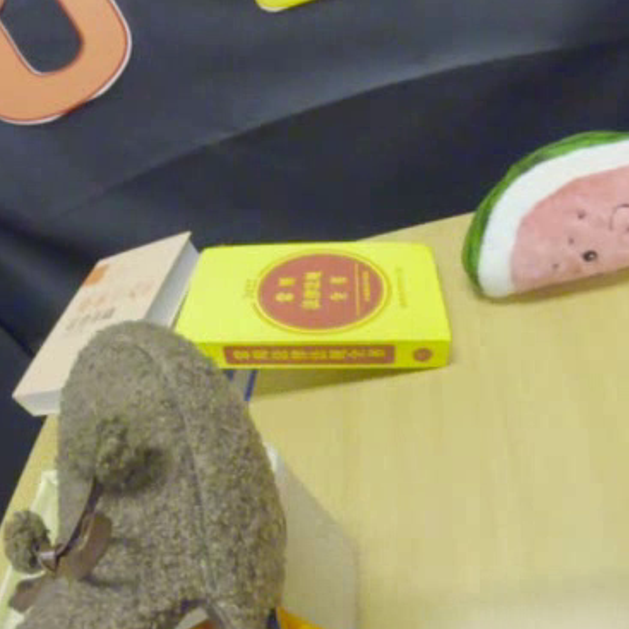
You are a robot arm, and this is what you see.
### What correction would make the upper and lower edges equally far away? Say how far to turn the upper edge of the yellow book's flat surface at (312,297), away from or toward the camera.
Turn it 49 degrees toward the camera.

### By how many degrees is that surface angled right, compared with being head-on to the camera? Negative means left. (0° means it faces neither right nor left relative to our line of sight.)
-4

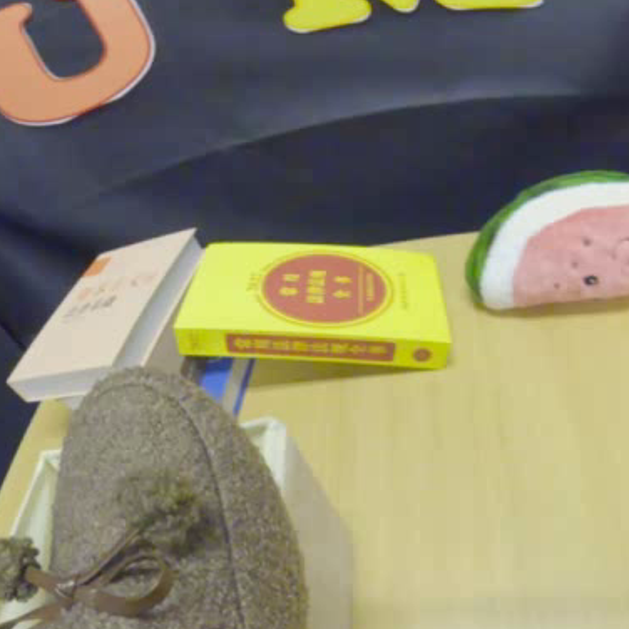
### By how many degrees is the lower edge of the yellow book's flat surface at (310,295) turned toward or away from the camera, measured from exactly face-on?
52 degrees toward.

